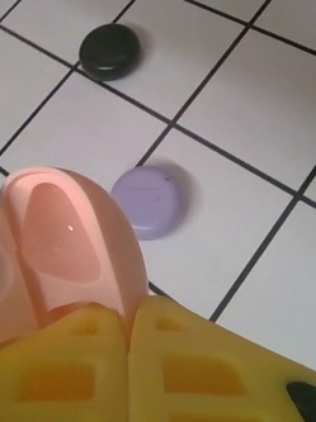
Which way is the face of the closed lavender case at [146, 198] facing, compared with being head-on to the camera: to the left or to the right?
left
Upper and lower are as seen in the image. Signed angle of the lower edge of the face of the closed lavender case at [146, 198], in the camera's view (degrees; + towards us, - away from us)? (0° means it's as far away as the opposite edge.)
19
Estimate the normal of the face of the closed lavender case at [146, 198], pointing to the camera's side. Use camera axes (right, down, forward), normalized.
x=-0.21, y=-0.30, z=-0.93
